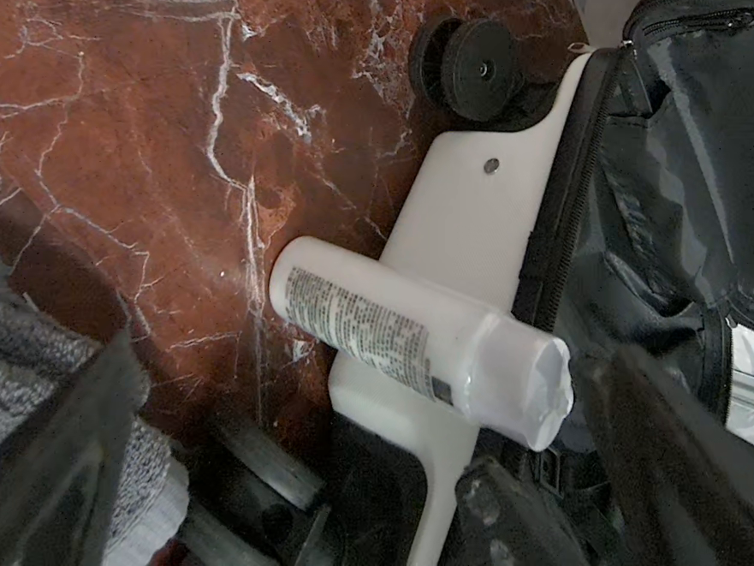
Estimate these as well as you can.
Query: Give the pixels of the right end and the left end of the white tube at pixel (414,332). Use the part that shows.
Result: (571,410) and (275,262)
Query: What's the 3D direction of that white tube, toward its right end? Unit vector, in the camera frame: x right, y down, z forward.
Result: x=0.73, y=0.29, z=-0.62
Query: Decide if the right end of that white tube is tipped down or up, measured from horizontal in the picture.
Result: down
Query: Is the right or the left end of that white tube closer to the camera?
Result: the right end
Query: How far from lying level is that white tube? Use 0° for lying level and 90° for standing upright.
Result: 87°
